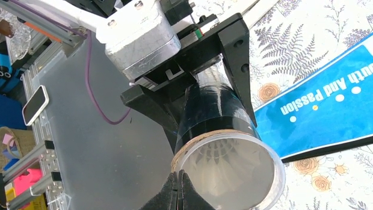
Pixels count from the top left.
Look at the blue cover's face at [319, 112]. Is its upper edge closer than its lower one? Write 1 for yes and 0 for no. 0
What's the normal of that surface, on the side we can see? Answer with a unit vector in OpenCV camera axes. x=-0.42, y=-0.26, z=-0.87
